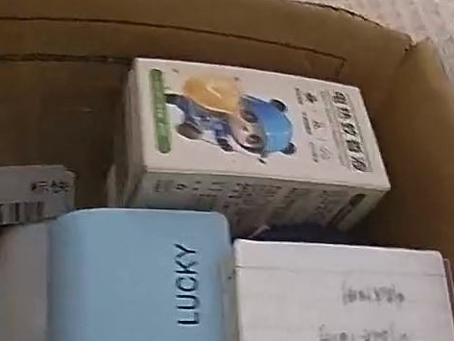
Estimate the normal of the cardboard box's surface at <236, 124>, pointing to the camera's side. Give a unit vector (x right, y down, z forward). [0.29, -0.55, -0.79]
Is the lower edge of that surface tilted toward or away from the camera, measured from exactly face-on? toward the camera
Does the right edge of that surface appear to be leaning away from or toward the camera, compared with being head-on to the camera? away from the camera
